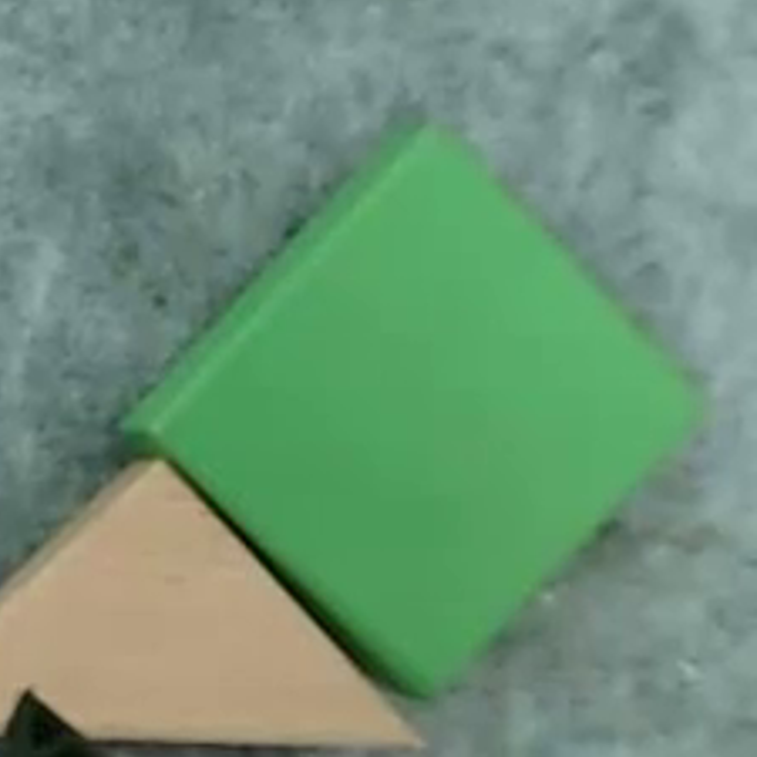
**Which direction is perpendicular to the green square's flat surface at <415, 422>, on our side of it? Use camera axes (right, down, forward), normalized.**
[0.39, 0.01, -0.92]

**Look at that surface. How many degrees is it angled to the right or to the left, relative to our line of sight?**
24 degrees right.

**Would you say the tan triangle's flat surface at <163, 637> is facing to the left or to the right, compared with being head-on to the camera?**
Right.

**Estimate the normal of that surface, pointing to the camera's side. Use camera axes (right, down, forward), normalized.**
[0.35, 0.02, -0.94]

